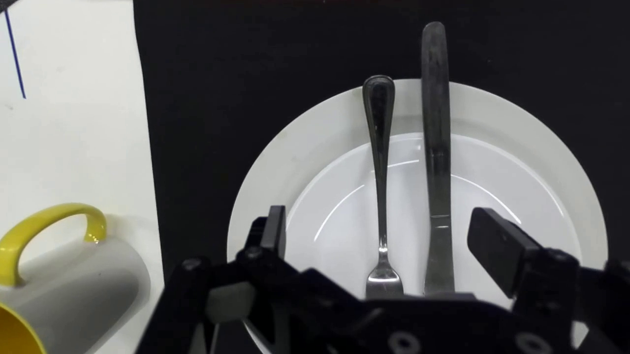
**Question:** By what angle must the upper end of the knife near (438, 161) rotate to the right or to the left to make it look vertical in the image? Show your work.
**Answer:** Ends: upper (433, 21); lower (443, 297)
Result: Turn it 2° right

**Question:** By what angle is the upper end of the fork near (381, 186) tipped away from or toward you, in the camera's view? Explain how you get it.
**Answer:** Ends: upper (378, 75); lower (384, 298)
Axis, lower to upper (right, down, forward): (-0.08, -0.95, -0.30)
Result: 21° toward

